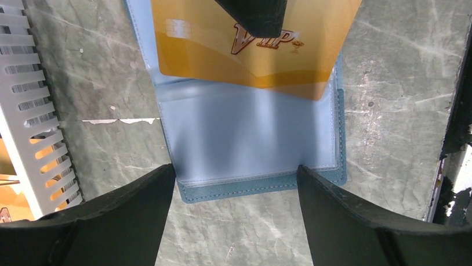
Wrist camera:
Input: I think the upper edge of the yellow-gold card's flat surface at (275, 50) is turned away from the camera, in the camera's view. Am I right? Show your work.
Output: Normal (right, down, forward): (-0.07, 0.74, -0.67)
Result: no
